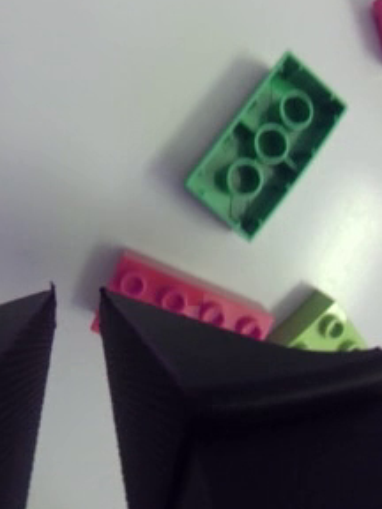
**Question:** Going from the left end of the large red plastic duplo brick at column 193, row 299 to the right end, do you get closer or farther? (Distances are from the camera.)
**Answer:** Farther

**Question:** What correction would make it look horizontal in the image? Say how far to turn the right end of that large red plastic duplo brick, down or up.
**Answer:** Turn it up by 20 degrees

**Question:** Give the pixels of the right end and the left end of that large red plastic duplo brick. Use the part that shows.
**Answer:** column 271, row 327 and column 114, row 268

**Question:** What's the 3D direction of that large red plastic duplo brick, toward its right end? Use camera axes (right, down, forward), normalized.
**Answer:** [0.92, 0.36, 0.16]

